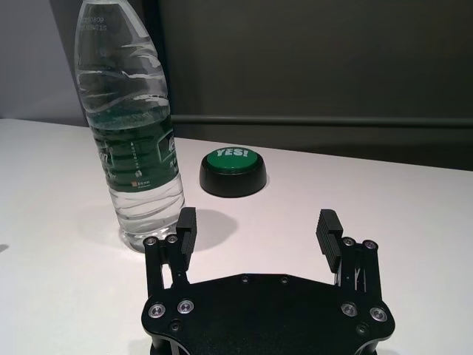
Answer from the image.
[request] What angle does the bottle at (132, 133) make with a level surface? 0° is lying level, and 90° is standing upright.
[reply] 88°.
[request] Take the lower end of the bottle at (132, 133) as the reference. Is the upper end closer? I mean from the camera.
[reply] Yes.
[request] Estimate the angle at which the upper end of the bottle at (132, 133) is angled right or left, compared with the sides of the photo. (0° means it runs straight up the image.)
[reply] 12° left.
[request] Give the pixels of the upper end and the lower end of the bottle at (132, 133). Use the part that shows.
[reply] (103, 0) and (157, 247)
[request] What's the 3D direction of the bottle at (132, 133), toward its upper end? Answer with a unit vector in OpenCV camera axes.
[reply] [-0.05, -0.89, -0.46]
